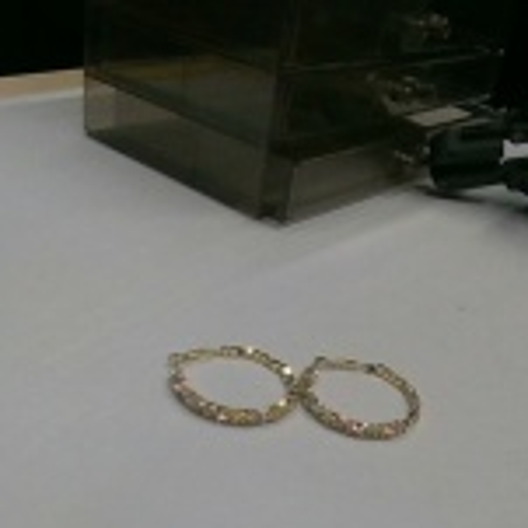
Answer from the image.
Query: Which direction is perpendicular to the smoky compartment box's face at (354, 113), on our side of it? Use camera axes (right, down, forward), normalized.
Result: (0.74, 0.38, -0.56)
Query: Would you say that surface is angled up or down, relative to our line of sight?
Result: down
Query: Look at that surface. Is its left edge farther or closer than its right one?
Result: closer
